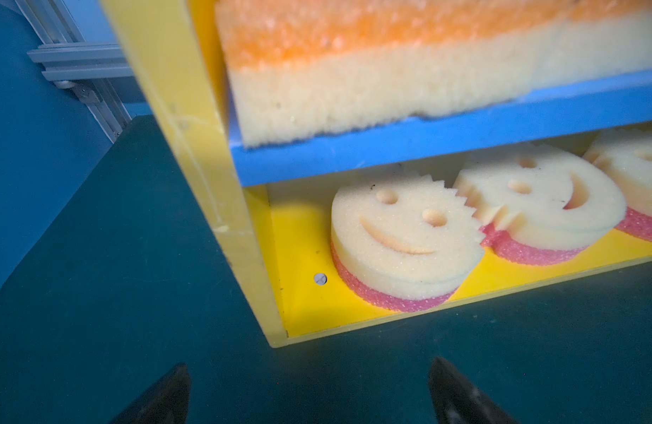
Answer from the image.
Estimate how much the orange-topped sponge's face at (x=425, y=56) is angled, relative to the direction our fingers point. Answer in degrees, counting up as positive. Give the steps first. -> Normal (right, down, forward): x=0.25, y=0.57, z=-0.78
Fingers: x=-0.08, y=-0.37, z=0.93
Result: -14
